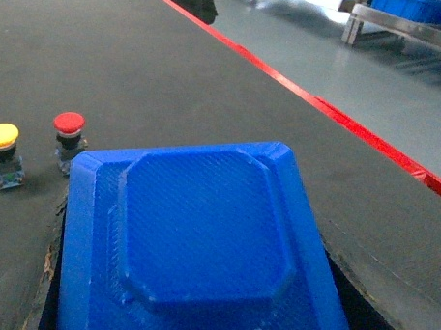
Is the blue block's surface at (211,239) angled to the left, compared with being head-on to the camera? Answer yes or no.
No.
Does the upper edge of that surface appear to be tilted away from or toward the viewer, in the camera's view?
Away.
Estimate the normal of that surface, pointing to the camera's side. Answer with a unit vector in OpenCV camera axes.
(0.28, -0.37, -0.88)
